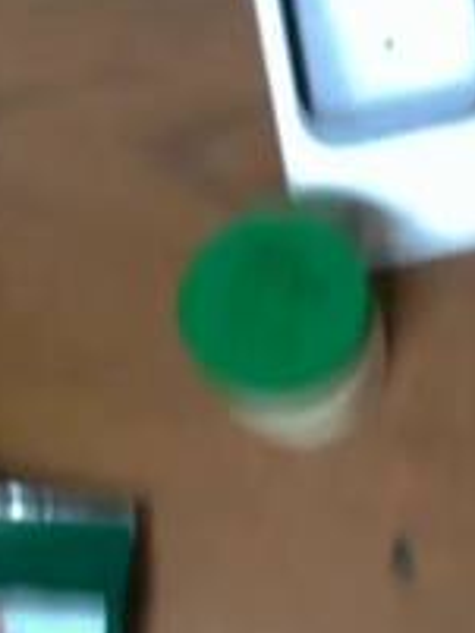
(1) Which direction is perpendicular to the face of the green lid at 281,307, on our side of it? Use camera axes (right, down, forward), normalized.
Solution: x=-0.21, y=-0.27, z=-0.94
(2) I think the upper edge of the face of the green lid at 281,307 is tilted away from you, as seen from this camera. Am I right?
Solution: yep
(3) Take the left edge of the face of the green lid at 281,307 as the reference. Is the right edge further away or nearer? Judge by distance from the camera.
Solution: nearer
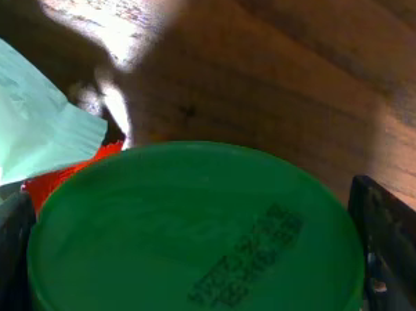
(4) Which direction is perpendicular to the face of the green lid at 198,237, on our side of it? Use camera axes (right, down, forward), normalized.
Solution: x=0.10, y=-0.66, z=-0.75
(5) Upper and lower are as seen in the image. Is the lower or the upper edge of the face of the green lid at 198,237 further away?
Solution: the upper edge
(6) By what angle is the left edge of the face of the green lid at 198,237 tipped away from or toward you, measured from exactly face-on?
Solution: toward me by 6°
